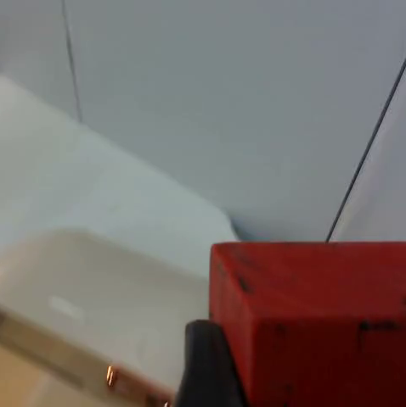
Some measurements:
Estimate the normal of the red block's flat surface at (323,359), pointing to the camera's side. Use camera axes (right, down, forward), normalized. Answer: (0.09, 0.09, -0.99)
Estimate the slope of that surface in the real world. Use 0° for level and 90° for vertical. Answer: 44°
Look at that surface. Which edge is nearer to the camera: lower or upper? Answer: Upper
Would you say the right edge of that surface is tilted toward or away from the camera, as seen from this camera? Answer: Away
